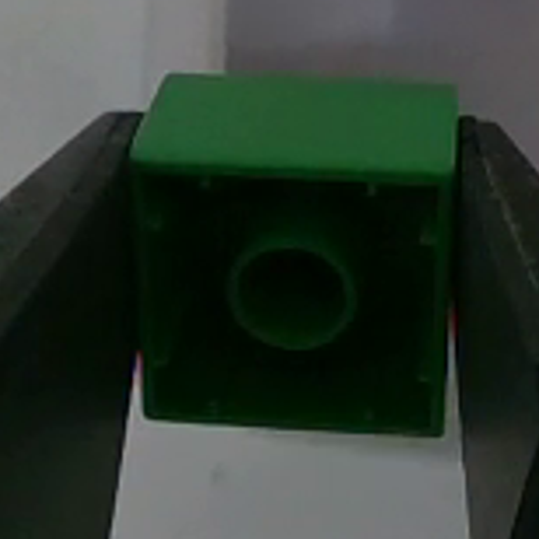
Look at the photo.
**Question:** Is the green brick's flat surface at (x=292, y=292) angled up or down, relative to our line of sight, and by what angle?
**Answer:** 28 deg down

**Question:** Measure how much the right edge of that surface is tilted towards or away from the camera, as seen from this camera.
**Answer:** 3 deg towards the camera

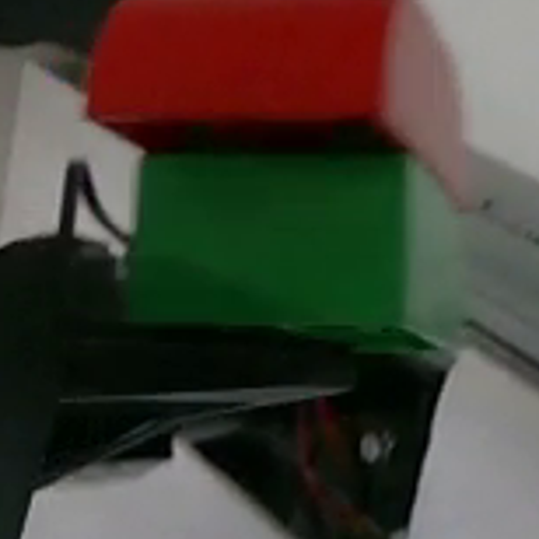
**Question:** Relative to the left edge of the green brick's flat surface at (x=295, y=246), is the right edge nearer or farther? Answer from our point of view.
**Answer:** nearer

